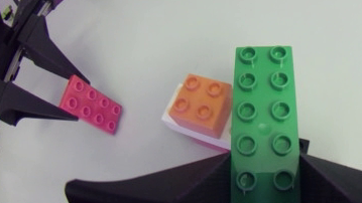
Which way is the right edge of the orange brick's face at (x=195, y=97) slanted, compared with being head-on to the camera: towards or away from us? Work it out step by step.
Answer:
Normal (right, down, forward): (-0.32, -0.45, -0.83)
Result: towards
